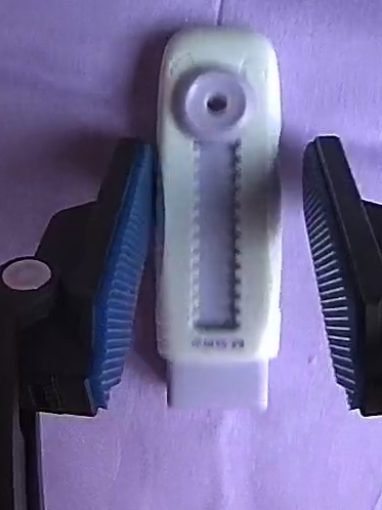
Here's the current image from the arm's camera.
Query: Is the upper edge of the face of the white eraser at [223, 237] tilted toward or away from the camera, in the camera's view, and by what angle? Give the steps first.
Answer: Normal (right, down, forward): (-0.09, 0.18, -0.98)
Result: 9° toward
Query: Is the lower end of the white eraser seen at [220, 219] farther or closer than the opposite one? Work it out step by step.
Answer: Ends: lower [223, 409]; upper [218, 27]
Axis, upper to lower (right, down, forward): (0.01, 0.98, 0.20)
Result: farther
